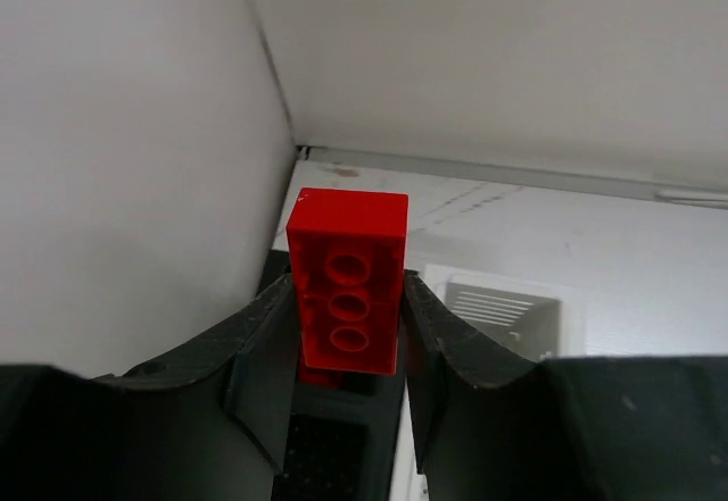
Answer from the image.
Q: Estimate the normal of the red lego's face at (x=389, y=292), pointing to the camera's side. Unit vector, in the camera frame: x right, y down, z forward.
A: [-0.10, 0.61, -0.78]
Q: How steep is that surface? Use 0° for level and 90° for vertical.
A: 62 degrees.
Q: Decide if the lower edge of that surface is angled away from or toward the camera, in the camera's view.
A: Away.
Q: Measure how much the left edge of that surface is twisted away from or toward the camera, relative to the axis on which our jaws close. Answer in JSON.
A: {"direction": "away", "degrees": 5}
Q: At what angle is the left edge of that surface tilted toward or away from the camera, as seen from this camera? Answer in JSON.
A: {"direction": "away", "degrees": 4}
